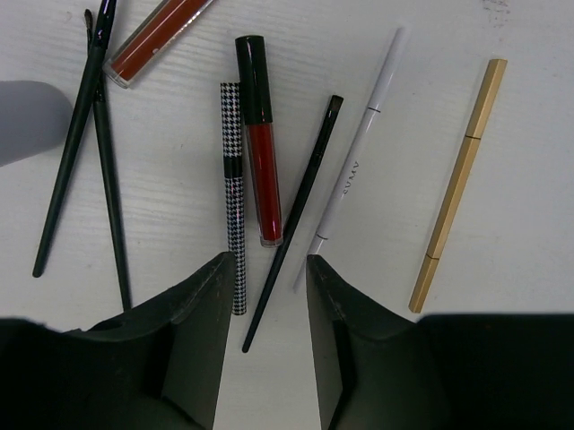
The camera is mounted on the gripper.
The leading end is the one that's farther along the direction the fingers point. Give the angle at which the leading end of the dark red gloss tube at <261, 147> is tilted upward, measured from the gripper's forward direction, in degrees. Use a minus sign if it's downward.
63
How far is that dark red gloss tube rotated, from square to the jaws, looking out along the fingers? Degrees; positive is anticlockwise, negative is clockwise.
6
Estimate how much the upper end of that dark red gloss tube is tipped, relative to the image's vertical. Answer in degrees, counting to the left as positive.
7
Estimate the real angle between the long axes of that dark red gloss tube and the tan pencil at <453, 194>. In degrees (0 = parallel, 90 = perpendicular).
15°.
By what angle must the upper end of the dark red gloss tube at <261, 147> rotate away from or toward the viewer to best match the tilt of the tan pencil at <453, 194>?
Turn it 2° away from the viewer.
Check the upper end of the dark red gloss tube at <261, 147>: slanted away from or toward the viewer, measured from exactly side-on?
Toward.
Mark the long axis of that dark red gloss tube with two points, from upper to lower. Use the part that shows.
<248, 35> and <272, 247>
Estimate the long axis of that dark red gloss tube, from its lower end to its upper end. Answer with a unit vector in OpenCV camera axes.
[-0.09, -0.92, -0.38]
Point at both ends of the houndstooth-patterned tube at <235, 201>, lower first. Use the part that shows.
<241, 314> and <229, 83>
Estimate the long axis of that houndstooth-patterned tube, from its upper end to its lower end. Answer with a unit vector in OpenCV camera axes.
[-0.01, 0.93, 0.38]
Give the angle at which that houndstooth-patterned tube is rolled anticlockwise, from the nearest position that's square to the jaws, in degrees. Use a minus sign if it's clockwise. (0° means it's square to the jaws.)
0
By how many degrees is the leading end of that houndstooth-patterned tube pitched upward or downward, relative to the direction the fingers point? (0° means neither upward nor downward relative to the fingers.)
63° up.
